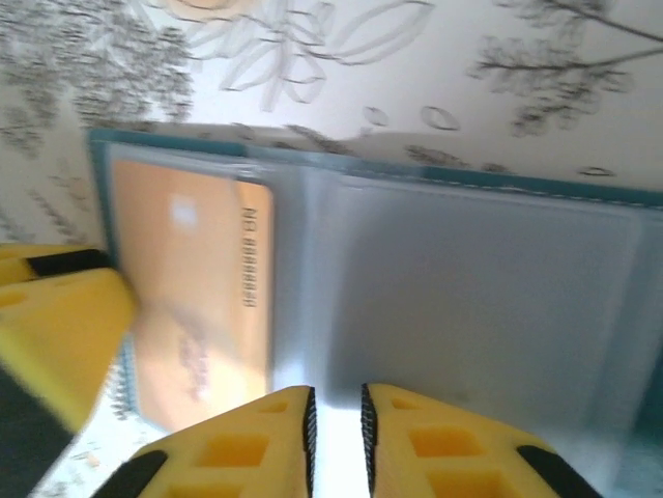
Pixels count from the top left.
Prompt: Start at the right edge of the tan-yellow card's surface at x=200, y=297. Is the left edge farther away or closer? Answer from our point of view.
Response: farther away

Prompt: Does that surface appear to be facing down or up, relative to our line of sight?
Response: down

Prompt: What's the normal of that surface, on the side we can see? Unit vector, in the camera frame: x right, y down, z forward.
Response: x=-0.45, y=0.25, z=-0.86

